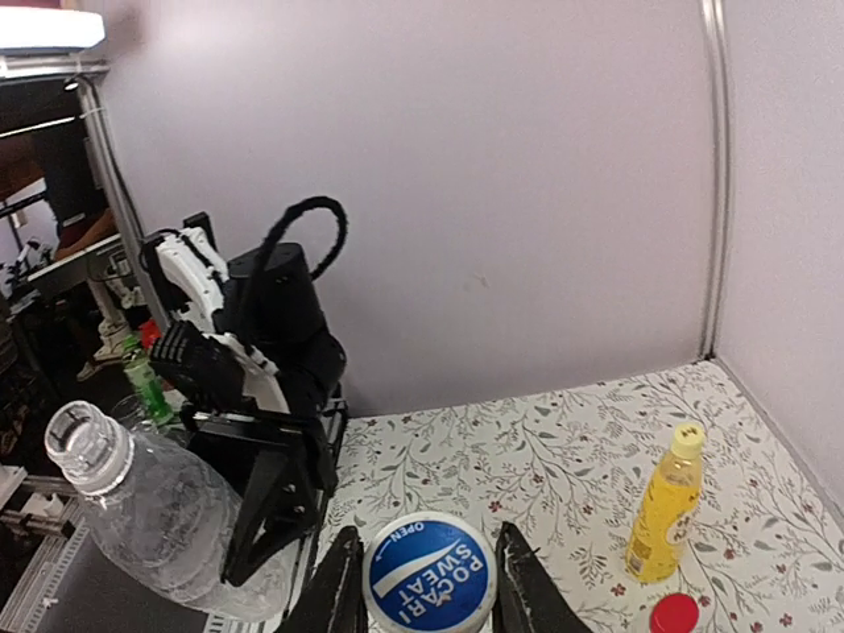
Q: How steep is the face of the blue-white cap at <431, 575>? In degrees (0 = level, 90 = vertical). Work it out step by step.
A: Normal (right, down, forward): (-0.08, -0.60, -0.79)
Up: (-0.18, -0.87, -0.45)
Result: 26°
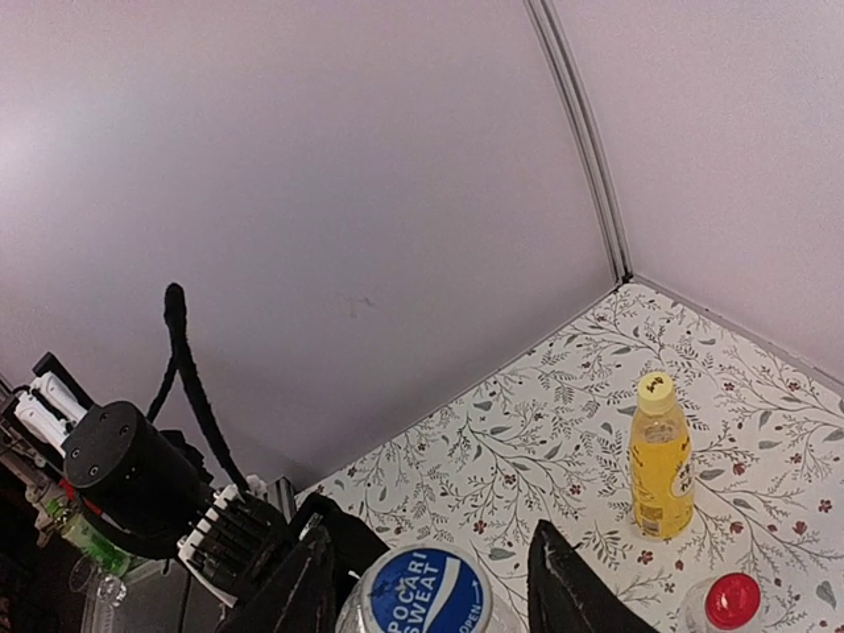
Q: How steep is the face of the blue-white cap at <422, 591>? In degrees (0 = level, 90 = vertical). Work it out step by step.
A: Normal (right, down, forward): (0.02, -0.72, -0.69)
Up: (-0.41, -0.76, -0.50)
Result: 27°
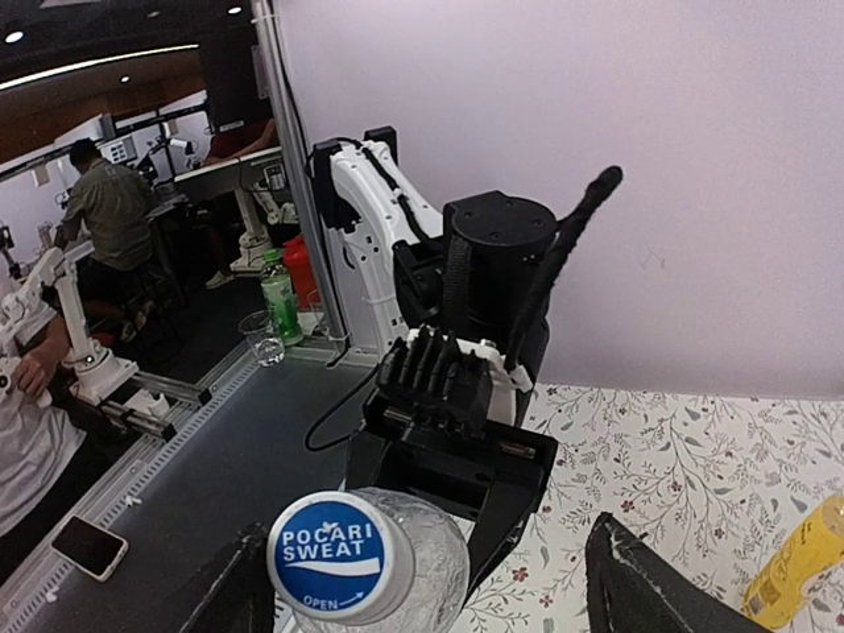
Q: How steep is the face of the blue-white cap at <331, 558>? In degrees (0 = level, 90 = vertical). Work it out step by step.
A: Normal (right, down, forward): (-0.15, -0.46, -0.88)
Up: (-0.15, -0.86, -0.49)
Result: 32°
